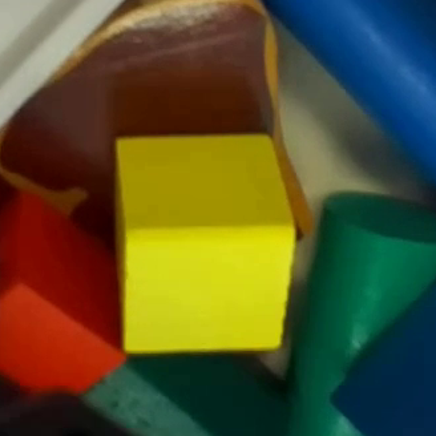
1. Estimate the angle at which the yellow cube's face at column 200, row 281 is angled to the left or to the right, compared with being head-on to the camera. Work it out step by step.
Normal (right, down, forward): (0.12, 0.56, -0.82)
Result: Right by 7°.
